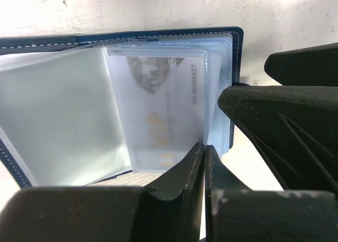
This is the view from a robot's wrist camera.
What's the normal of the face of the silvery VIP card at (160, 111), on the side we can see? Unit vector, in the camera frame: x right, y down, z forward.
(-0.19, 0.48, -0.85)
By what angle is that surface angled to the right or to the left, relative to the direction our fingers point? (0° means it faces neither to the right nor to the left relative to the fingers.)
0 deg
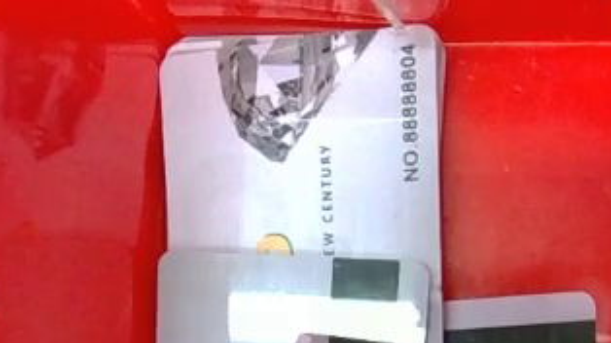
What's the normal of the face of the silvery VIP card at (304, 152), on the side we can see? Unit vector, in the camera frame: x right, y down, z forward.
(-0.20, -0.23, -0.95)
